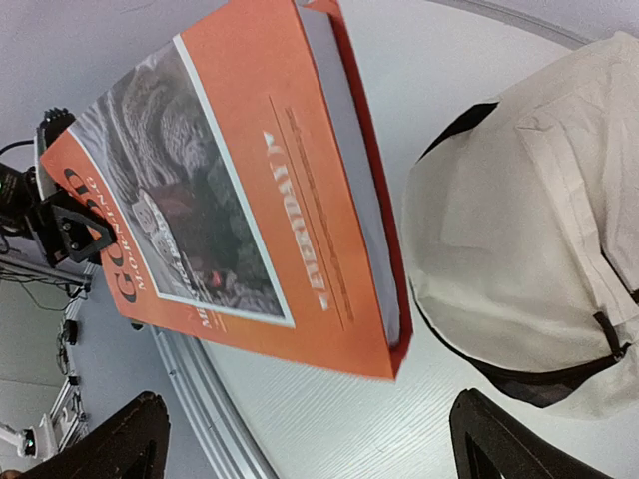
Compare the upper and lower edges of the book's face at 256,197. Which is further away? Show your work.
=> Normal (right, down, forward): [-0.48, 0.49, -0.73]
Result: lower
